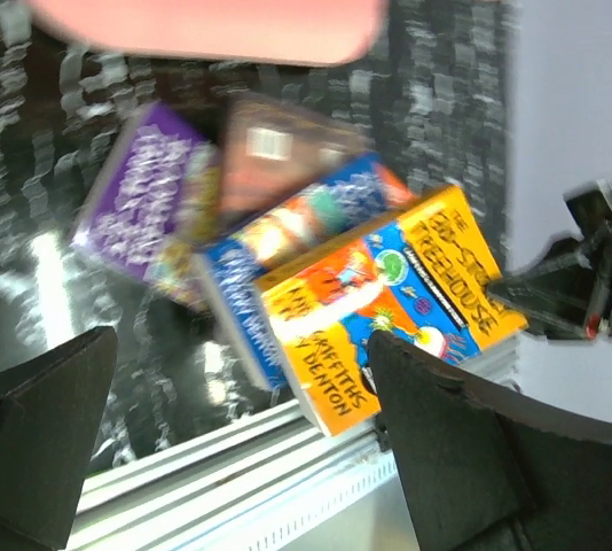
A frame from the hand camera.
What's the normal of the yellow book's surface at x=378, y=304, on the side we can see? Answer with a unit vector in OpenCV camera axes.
x=0.32, y=-0.07, z=-0.94
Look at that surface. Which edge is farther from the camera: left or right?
The right edge
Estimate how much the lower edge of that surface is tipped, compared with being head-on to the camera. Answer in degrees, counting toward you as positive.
1
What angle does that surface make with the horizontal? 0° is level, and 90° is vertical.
26 deg
